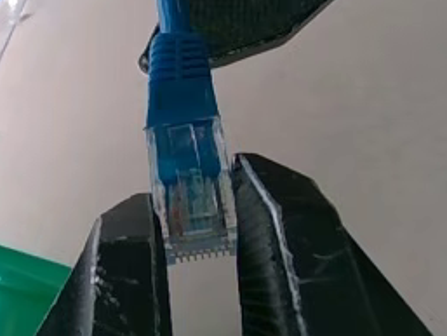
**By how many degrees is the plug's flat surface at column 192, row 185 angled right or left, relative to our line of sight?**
3° left

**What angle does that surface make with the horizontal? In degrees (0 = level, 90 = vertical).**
29°

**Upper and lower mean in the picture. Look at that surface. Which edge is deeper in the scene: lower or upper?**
upper

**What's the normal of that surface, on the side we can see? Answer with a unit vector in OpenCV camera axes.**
x=-0.01, y=-0.55, z=-0.83

